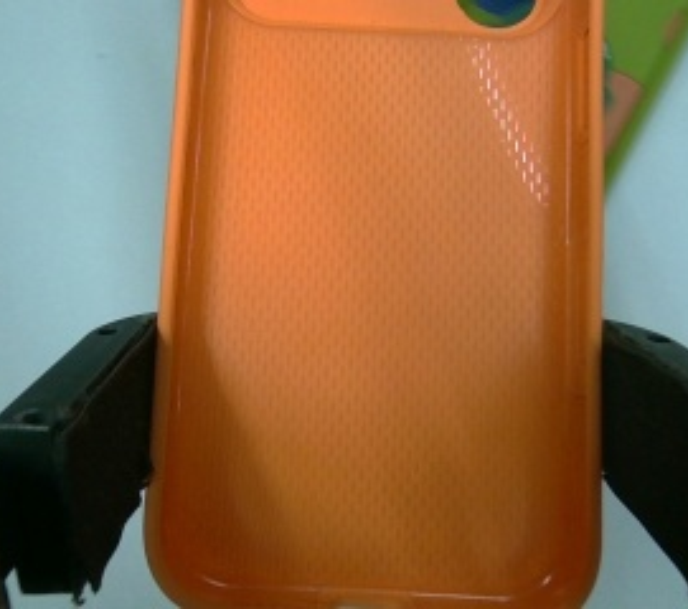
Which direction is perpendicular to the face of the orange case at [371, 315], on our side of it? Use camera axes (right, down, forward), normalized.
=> (0.05, -0.13, -0.99)
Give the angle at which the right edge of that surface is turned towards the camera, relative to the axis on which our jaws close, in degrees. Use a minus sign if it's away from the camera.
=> 0
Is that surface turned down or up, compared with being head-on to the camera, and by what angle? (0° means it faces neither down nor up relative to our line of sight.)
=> Up by 6°.
